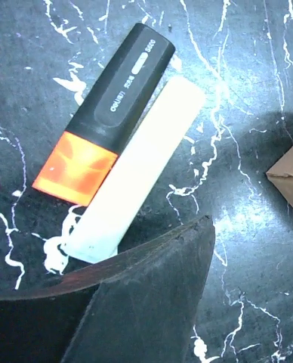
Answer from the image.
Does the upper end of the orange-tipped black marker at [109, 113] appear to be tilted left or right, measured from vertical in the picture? Right
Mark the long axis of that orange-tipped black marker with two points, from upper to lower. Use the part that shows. [157, 32] and [59, 198]
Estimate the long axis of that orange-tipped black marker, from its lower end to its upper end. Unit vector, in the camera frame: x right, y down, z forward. x=0.44, y=-0.90, z=0.00
